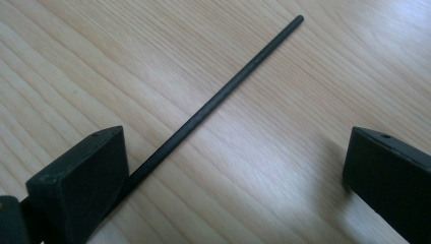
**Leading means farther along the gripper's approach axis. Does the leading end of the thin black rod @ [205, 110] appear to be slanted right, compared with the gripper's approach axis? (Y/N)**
Y

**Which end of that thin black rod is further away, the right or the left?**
Right

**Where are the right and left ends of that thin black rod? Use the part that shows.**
[302, 16] and [109, 204]

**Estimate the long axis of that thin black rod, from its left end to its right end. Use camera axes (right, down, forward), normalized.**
[0.68, -0.69, 0.25]

